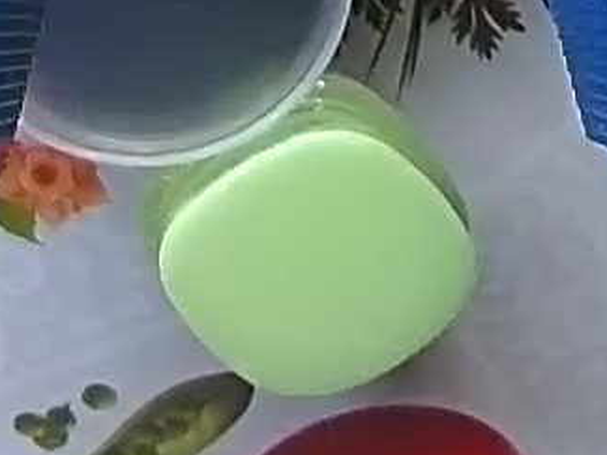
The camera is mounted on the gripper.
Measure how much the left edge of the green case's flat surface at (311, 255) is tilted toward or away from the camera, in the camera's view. Toward by 6°.
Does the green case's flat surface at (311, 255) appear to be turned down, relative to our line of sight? Yep.
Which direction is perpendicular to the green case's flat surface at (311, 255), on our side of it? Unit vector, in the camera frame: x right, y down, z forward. [0.09, 0.30, -0.95]
